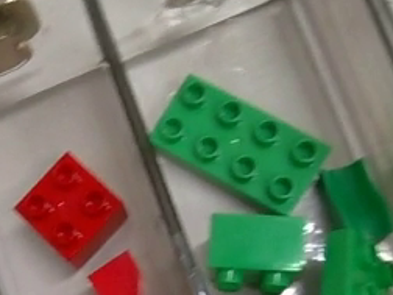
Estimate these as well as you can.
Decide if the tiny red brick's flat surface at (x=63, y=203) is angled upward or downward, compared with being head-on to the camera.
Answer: up
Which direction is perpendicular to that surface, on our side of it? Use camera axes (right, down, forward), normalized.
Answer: [0.00, -0.31, -0.95]
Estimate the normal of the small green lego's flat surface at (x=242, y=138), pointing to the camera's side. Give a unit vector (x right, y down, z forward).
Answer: [-0.03, -0.36, -0.93]
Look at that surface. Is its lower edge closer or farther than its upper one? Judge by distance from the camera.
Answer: closer
